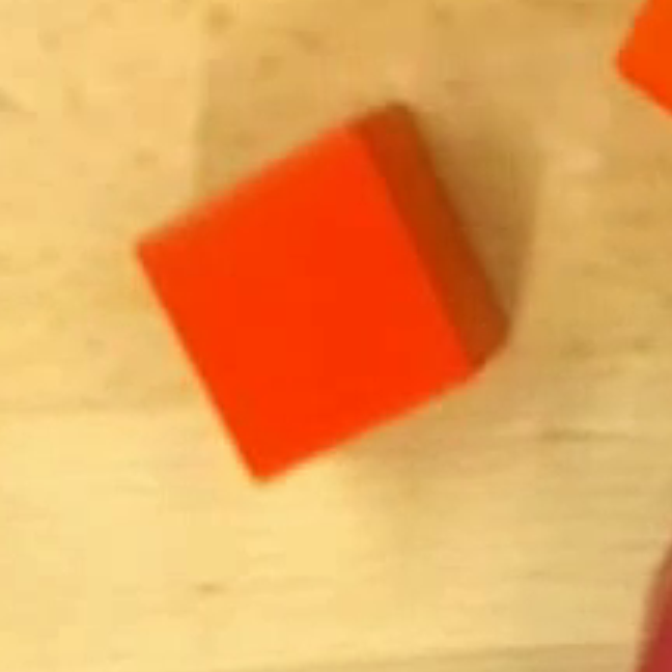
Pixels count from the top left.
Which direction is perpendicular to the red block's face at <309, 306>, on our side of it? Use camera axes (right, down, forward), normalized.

x=-0.27, y=0.20, z=-0.94

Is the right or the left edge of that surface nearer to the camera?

Right

